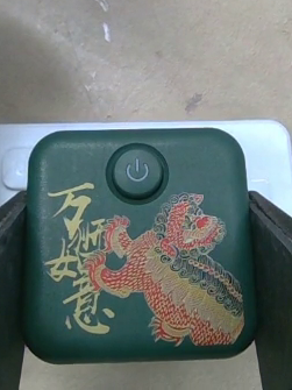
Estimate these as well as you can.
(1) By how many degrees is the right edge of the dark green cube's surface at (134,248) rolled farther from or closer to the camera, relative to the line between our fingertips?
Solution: 1° farther from the camera
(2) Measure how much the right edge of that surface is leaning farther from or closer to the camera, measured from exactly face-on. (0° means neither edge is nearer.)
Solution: 0°
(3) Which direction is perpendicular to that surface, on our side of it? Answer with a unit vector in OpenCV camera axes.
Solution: x=0.02, y=-0.20, z=-0.98
